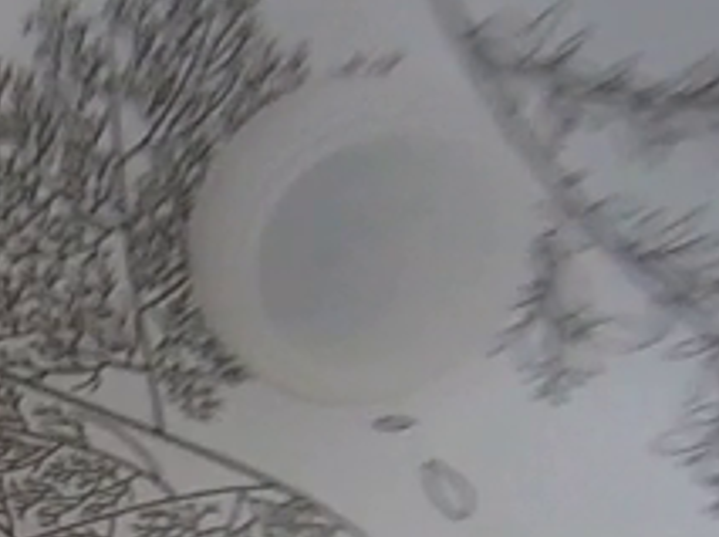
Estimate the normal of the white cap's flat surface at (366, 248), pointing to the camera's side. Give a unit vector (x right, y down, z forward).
(0.30, 0.23, -0.93)
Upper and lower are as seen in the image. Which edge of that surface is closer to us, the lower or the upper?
upper
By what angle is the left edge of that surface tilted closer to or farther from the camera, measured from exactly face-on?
closer by 18°
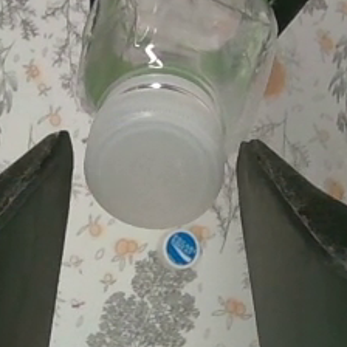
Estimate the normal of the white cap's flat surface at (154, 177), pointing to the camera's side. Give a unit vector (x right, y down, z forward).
(0.04, 0.55, -0.84)
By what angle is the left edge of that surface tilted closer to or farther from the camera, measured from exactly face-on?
closer by 1°
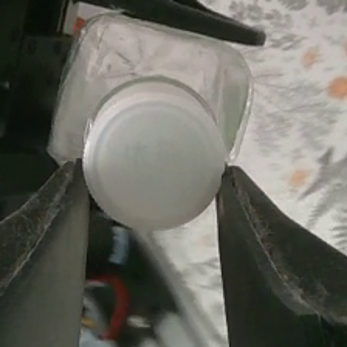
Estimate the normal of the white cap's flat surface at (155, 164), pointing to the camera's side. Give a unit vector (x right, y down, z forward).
(0.10, 0.22, -0.97)
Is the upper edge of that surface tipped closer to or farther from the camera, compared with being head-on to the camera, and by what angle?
closer by 12°
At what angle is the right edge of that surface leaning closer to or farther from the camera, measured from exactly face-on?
farther by 4°
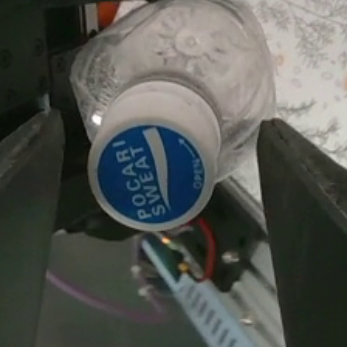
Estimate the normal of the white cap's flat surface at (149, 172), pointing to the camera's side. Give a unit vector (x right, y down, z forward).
(-0.09, 0.41, -0.91)
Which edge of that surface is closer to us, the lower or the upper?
upper
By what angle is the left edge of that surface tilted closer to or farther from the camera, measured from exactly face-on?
farther by 8°
